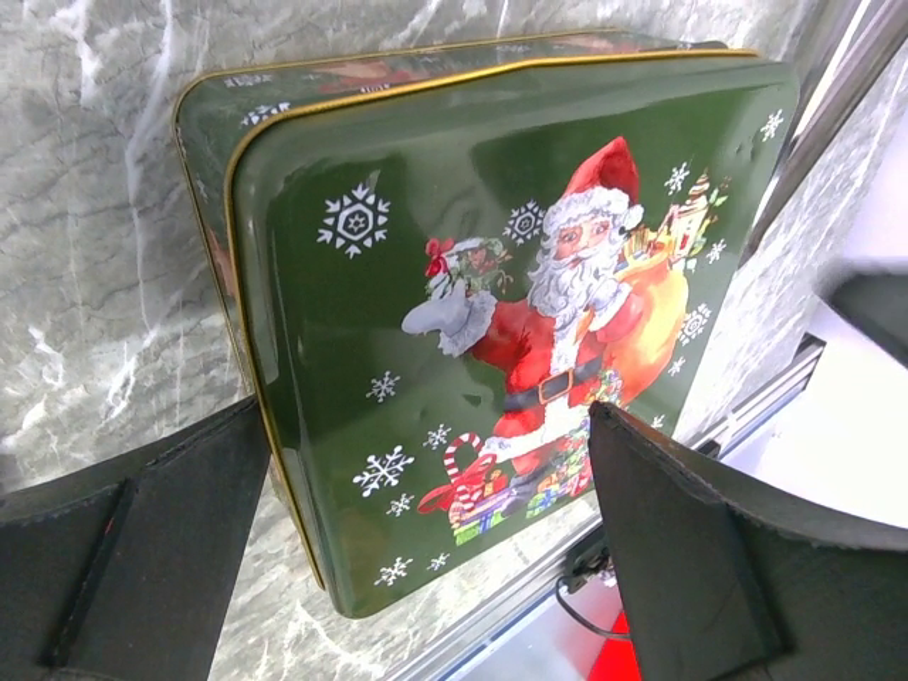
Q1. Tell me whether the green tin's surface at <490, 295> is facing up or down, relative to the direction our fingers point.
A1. up

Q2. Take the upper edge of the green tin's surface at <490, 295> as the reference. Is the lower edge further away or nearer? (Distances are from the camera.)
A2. further away

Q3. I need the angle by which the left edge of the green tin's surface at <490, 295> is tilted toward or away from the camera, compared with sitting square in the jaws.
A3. 34° toward

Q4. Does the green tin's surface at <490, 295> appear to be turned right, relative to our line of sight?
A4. yes

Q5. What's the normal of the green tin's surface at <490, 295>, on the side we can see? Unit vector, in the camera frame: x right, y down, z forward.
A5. [0.55, 0.51, -0.66]

